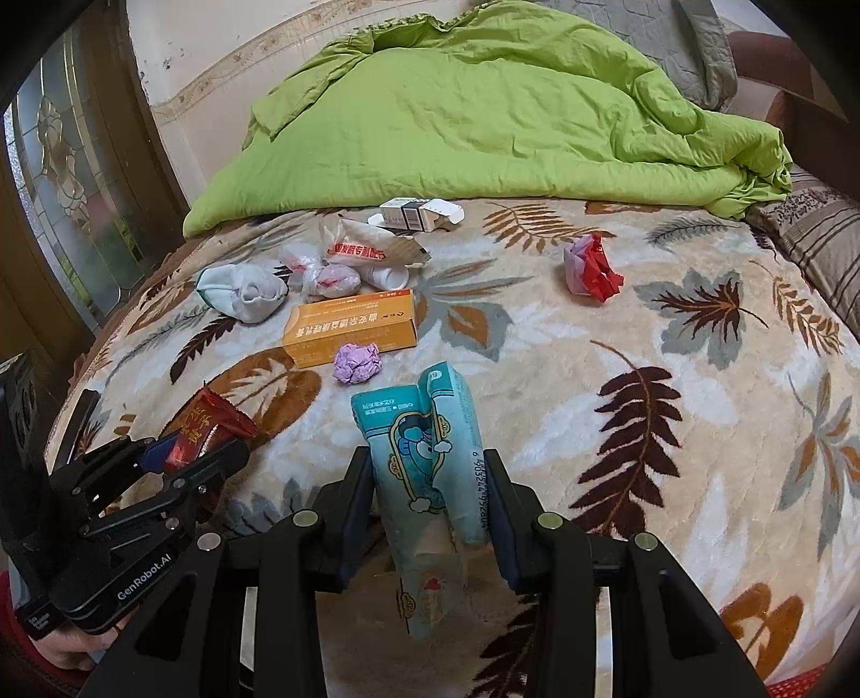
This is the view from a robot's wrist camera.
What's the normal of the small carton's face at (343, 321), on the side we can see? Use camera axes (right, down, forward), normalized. (-0.16, -0.68, -0.71)
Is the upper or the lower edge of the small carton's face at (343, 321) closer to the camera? the lower edge
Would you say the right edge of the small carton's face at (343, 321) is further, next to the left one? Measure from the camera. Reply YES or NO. NO
